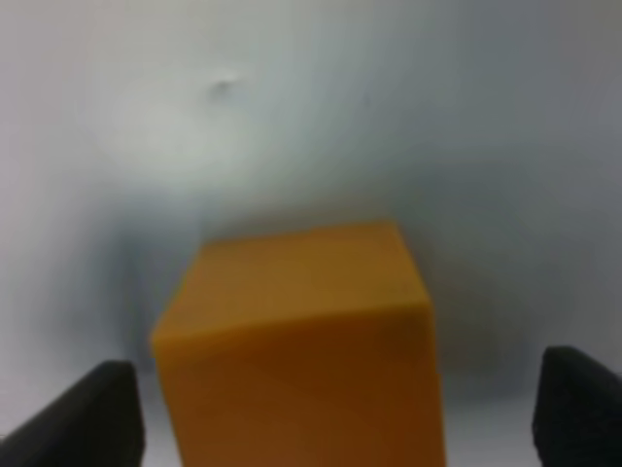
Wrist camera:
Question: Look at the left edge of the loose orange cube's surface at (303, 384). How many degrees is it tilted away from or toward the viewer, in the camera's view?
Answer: Toward by 2°.

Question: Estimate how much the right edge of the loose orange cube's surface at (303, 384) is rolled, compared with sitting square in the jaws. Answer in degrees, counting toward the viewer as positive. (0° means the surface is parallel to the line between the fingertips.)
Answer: -1

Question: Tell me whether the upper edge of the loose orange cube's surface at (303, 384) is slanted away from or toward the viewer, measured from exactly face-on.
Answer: Toward.

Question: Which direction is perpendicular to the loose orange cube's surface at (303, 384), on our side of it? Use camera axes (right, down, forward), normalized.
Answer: [0.04, 0.29, -0.96]

